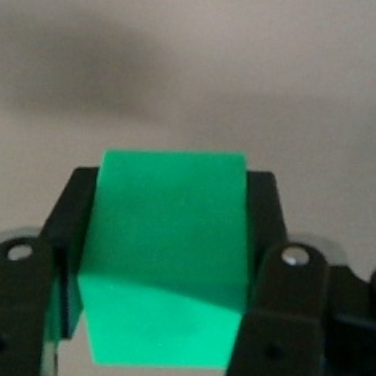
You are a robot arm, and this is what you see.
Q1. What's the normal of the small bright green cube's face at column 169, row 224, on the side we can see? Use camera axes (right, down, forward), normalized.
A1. x=0.03, y=-0.60, z=-0.80

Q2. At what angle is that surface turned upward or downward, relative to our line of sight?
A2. 34 deg up.

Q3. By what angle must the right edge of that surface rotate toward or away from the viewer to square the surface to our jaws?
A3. Turn it 4 deg toward the viewer.

